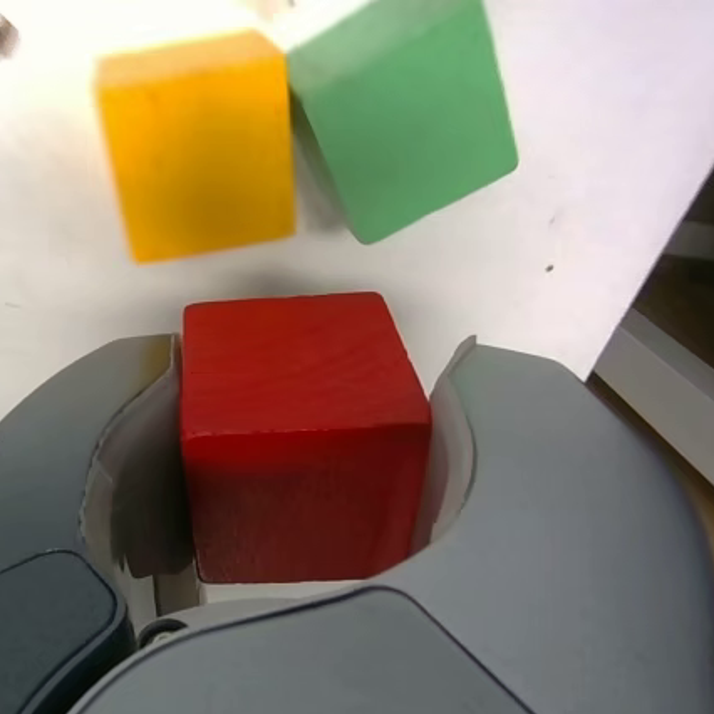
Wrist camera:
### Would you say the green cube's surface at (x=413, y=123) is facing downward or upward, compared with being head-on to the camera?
down

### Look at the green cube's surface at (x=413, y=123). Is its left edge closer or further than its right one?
closer

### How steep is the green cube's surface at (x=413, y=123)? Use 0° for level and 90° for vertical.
3°

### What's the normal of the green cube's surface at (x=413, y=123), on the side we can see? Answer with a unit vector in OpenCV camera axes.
(0.28, 0.50, -0.82)

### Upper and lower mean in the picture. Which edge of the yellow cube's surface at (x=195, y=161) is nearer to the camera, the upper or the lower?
upper

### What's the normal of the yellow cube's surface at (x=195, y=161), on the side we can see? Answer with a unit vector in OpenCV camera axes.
(0.30, 0.53, -0.79)

